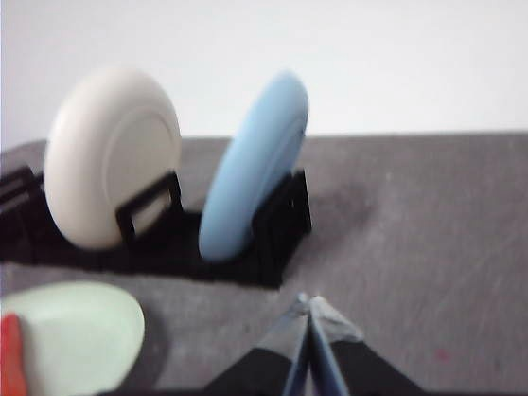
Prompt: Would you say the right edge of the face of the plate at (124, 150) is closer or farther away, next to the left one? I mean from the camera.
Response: Farther away.

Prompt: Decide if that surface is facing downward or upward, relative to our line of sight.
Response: Down.

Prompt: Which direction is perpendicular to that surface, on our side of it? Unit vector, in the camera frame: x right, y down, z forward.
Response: (0.92, 0.28, -0.26)

